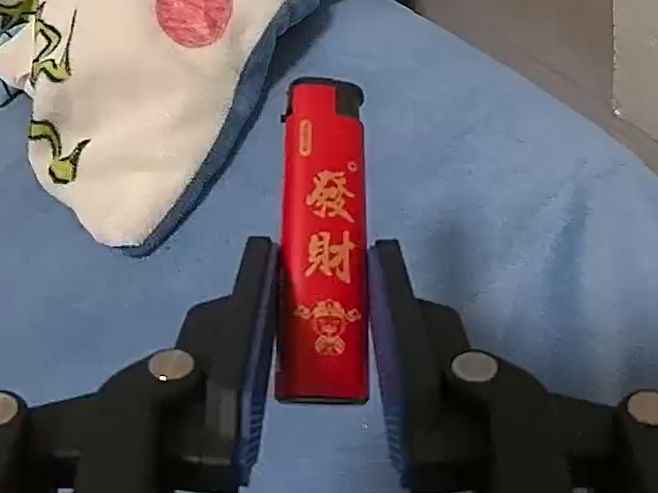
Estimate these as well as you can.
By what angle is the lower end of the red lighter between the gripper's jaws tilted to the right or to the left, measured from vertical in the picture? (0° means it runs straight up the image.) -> 0 degrees
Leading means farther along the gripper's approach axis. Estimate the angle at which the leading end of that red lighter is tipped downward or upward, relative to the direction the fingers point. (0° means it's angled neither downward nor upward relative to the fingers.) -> upward by 36 degrees
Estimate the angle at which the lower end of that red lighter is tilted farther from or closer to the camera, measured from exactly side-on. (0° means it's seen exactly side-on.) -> closer to the camera by 28 degrees
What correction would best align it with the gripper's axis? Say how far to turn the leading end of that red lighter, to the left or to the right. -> 0 degrees
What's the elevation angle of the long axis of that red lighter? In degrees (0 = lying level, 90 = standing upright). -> 10 degrees
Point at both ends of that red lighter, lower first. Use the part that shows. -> (324, 403) and (324, 78)
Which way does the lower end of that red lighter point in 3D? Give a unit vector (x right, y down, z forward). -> (0.00, 0.91, -0.42)
